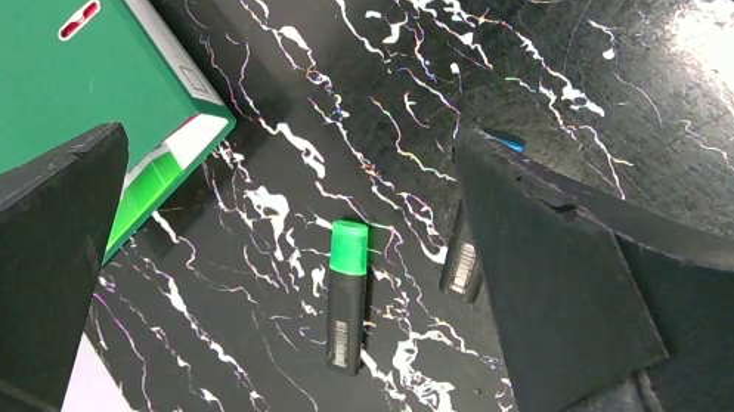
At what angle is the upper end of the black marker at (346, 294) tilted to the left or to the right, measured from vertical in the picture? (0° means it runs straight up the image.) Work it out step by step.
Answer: Ends: upper (349, 221); lower (343, 373)
Result: 2° right
